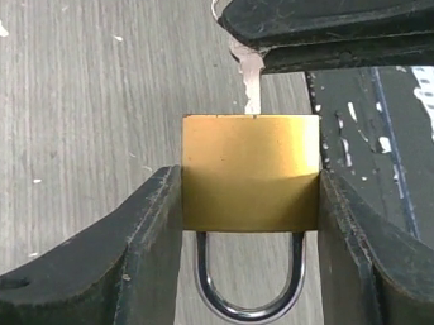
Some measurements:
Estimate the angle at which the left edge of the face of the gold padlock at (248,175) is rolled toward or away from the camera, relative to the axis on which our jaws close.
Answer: 0°.
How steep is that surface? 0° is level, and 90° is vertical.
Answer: 40°.
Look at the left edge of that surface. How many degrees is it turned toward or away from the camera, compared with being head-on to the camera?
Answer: 0°.
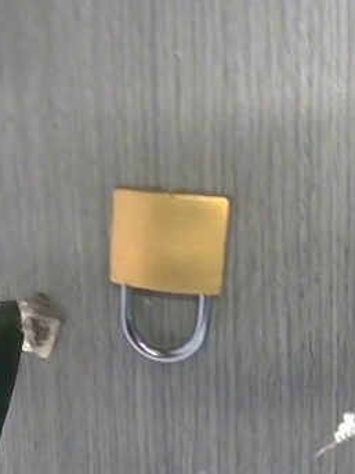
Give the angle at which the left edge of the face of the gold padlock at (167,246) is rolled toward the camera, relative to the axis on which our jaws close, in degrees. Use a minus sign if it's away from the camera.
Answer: -9
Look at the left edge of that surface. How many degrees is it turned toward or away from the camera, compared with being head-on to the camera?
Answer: 13° away.
